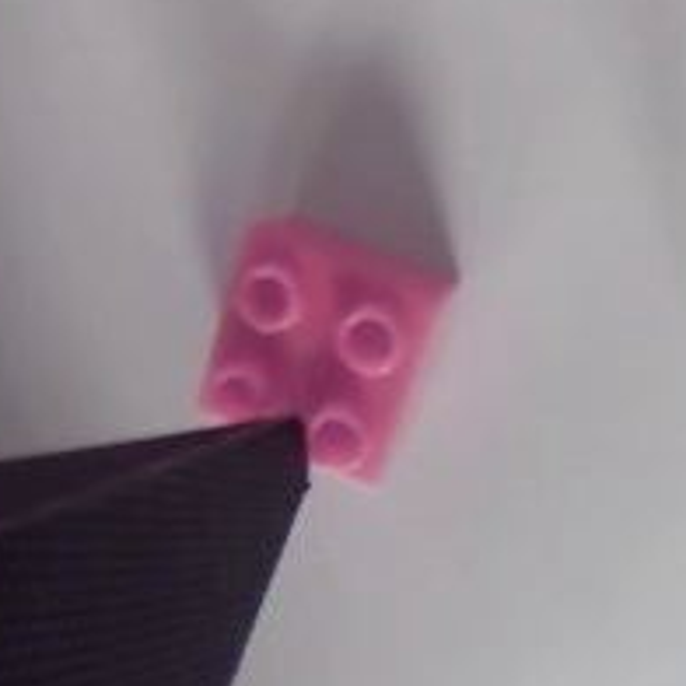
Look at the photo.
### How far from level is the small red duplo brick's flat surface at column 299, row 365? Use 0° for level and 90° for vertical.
0°

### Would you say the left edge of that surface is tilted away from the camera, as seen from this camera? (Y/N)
Y

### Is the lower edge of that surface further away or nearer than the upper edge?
further away

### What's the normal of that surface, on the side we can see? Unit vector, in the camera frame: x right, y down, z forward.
[-0.28, 0.23, -0.93]

